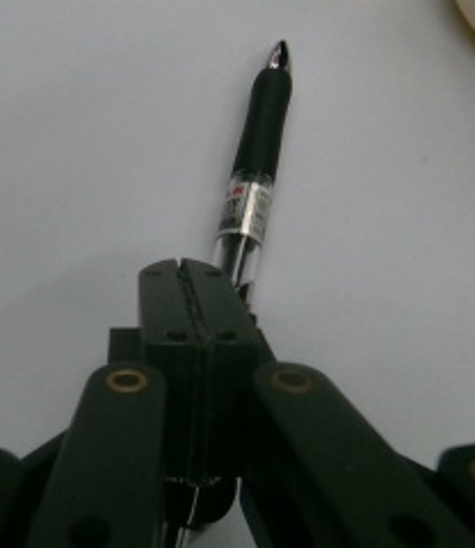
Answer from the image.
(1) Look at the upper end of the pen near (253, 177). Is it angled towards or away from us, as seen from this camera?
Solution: away
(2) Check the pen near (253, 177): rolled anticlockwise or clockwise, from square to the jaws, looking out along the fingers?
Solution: clockwise
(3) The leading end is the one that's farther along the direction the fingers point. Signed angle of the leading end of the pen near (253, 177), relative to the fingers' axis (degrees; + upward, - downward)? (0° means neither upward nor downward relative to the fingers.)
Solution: 52
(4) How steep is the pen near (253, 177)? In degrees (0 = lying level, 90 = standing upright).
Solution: 3°
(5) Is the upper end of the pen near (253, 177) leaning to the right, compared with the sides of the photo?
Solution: yes
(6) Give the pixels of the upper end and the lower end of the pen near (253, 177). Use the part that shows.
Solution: (280, 41) and (228, 298)
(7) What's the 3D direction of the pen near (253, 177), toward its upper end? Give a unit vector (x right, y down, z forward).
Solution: [0.18, -0.91, 0.38]
